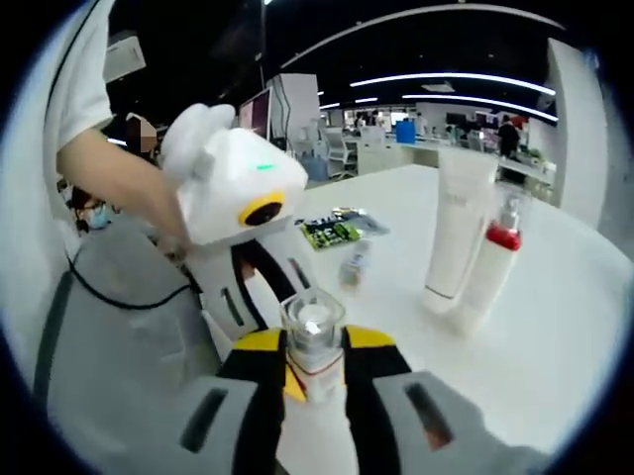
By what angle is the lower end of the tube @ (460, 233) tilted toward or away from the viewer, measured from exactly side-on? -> away from the viewer by 25°
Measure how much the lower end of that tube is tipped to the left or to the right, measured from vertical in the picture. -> to the left by 13°
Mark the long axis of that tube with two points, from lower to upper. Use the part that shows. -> (434, 312) and (471, 151)
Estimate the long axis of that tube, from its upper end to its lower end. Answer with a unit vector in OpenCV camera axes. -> (0.06, 0.89, 0.44)
